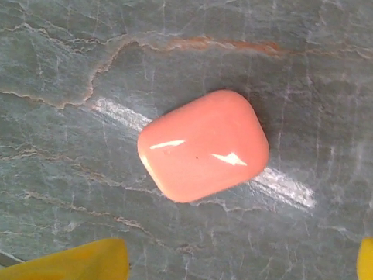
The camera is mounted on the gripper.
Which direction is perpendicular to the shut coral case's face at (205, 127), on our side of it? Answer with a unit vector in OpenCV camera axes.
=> [-0.26, 0.10, -0.96]
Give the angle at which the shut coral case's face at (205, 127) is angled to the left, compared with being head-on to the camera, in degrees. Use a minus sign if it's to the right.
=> 11
